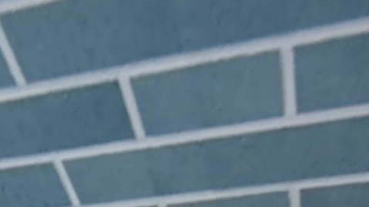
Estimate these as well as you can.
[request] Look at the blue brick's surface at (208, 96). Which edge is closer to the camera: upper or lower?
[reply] Upper
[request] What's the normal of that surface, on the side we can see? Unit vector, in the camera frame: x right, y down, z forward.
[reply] x=-0.14, y=0.51, z=-0.85
